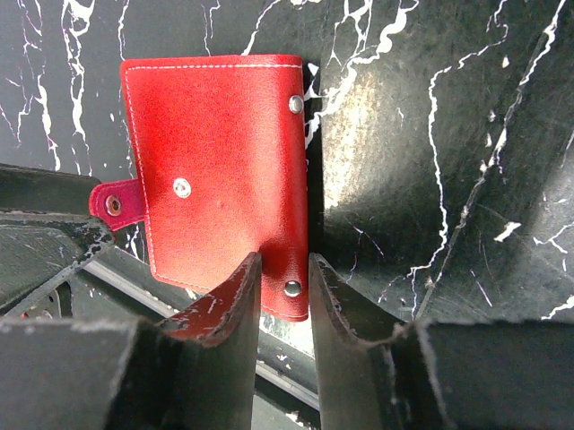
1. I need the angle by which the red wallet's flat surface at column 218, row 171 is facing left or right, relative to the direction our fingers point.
Left by 26°
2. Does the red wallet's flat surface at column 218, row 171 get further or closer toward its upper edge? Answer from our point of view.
Closer
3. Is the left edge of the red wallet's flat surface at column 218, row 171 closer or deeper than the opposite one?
Deeper
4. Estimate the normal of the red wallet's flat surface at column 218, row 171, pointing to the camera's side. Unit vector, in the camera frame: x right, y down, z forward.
x=-0.41, y=0.32, z=-0.85
